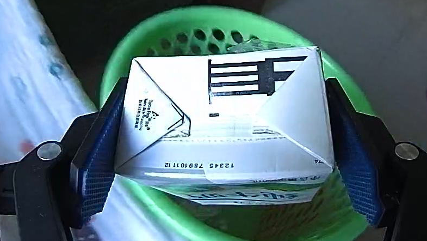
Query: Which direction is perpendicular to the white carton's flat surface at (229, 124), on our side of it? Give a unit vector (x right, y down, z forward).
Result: x=-0.14, y=-0.14, z=-0.98
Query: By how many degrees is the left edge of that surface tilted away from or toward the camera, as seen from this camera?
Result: 5° away
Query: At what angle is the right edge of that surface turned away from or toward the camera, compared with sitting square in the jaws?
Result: 6° toward
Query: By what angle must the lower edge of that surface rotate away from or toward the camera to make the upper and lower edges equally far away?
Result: turn it 7° away from the camera
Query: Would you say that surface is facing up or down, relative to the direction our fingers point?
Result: up
